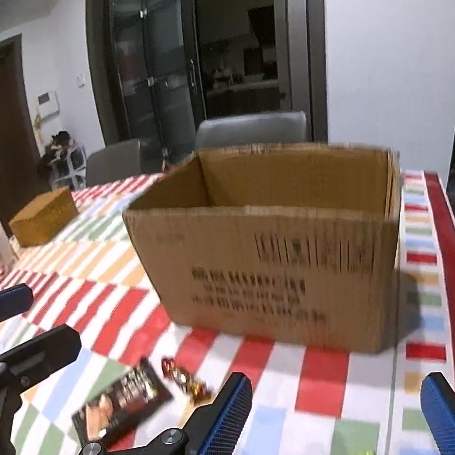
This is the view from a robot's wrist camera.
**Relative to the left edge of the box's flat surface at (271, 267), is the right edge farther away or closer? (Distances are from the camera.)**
Closer.

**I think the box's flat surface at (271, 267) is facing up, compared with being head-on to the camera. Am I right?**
No.

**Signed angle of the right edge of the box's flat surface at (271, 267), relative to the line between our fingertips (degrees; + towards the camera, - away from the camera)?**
10

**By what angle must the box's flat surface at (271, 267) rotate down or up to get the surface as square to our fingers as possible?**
Turn it up by 32 degrees.

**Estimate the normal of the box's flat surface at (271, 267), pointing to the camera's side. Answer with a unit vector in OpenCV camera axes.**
x=-0.43, y=0.55, z=-0.72

